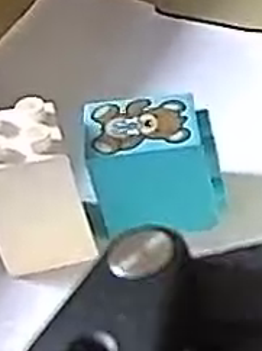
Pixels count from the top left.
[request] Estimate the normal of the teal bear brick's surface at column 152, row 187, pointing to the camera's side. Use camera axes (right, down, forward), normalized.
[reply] x=0.04, y=0.51, z=-0.86
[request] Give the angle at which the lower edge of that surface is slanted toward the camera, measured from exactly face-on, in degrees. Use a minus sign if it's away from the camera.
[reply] -31
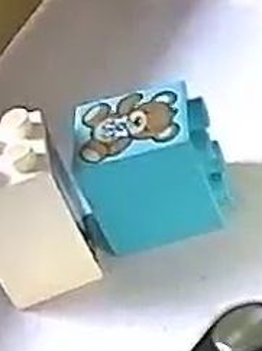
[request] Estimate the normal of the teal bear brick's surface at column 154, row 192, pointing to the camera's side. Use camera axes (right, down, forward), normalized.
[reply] x=0.00, y=0.54, z=-0.84
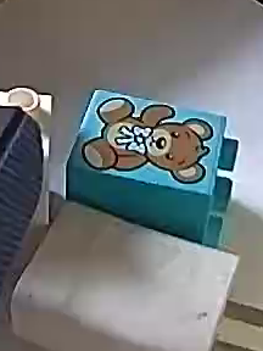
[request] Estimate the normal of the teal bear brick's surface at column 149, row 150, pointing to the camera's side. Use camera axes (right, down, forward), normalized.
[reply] x=0.08, y=-0.67, z=-0.74
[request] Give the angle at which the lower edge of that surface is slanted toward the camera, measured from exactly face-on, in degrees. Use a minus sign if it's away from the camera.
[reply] 44
